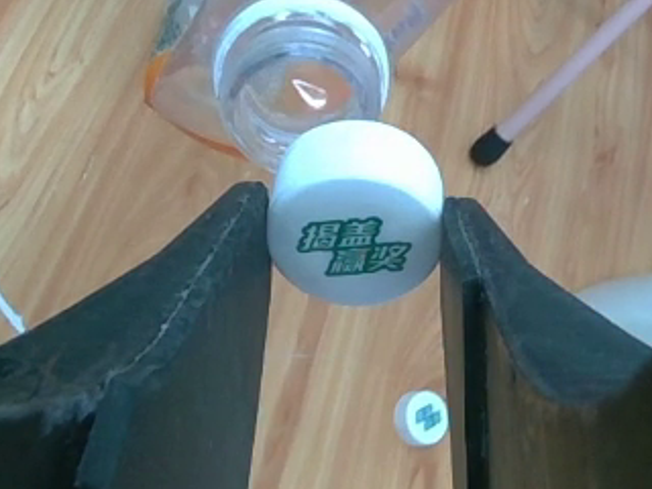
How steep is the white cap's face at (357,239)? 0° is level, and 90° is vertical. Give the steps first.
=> Normal (right, down, forward): [-0.03, 0.63, -0.77]
Up: [0.50, -0.19, -0.85]
Result: 59°
